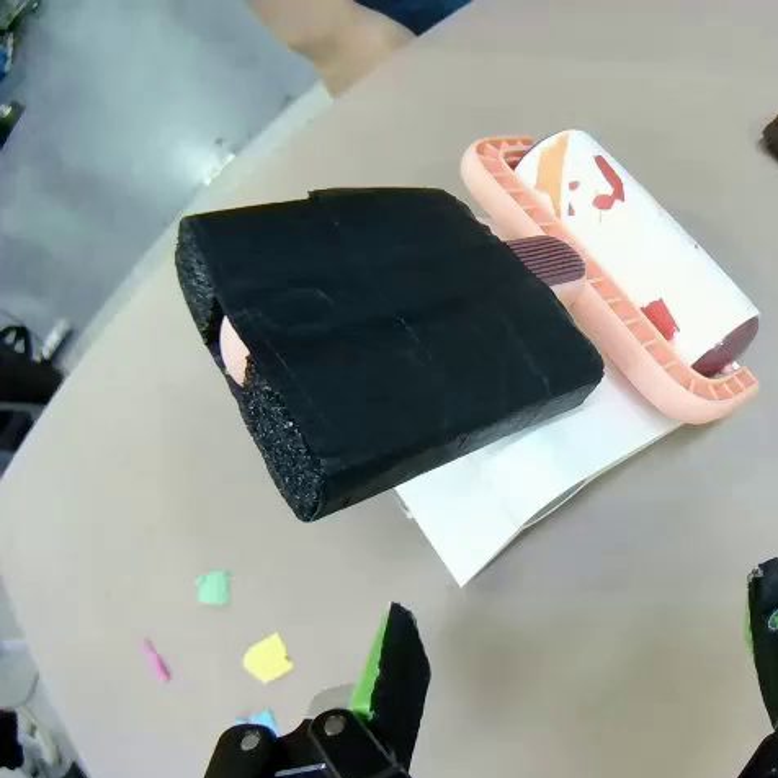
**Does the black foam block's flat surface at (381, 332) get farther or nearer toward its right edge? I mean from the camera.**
Farther

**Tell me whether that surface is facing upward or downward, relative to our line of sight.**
Upward

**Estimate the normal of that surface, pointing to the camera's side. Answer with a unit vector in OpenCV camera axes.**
x=0.29, y=-0.56, z=-0.77

